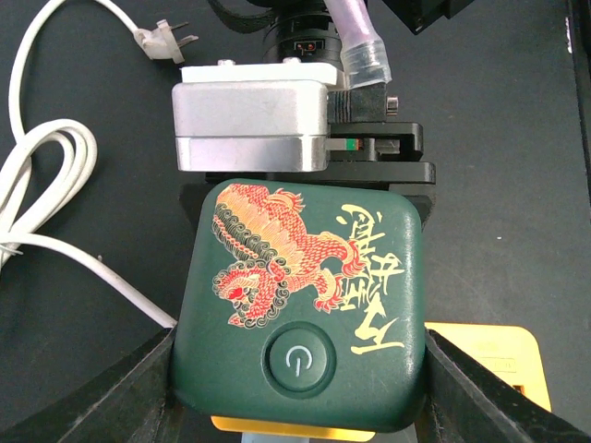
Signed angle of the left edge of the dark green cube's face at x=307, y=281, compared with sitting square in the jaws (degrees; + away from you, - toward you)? 0
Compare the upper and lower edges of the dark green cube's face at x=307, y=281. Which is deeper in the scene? upper
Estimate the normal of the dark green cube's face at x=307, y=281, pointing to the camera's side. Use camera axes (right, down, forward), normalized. [-0.01, -0.33, -0.94]
